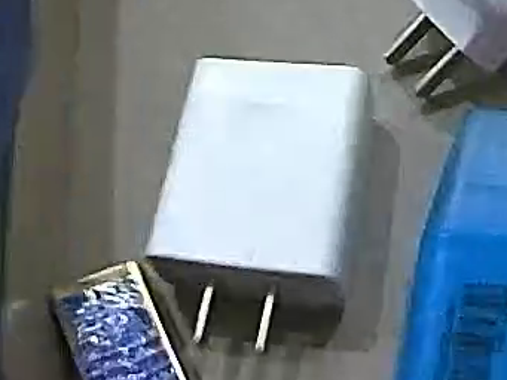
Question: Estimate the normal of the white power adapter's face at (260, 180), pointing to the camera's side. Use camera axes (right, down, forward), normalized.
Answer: [-0.14, -0.41, -0.90]

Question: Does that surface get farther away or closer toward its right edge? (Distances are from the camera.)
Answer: closer

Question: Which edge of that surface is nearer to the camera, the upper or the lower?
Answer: lower

